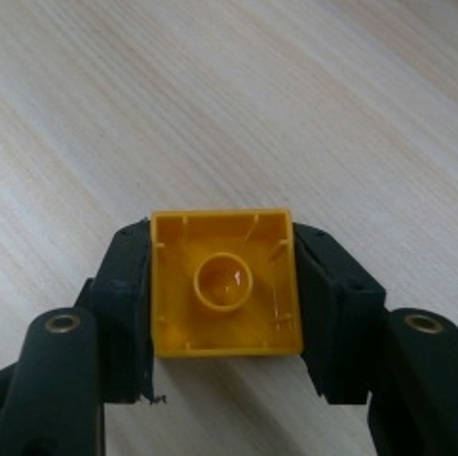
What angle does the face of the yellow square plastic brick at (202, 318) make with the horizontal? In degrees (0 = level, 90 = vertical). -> 5°
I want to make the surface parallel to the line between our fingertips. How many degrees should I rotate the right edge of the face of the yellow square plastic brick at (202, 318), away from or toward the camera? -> 0°
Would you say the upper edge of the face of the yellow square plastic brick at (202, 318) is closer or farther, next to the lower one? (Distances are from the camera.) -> farther
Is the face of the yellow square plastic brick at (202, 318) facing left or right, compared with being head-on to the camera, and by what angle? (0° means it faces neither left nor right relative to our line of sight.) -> 3° right
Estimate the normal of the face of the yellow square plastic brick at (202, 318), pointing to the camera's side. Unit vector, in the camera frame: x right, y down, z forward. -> x=0.11, y=-0.36, z=-0.93
